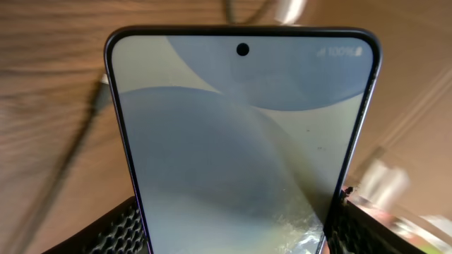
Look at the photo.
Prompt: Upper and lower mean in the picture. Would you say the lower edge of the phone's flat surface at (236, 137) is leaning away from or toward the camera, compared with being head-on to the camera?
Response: Away from the camera.

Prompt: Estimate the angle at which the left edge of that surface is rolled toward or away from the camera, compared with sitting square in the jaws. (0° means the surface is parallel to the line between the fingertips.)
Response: 0°.

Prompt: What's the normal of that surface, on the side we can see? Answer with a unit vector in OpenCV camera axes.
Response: (-0.01, 0.43, -0.90)

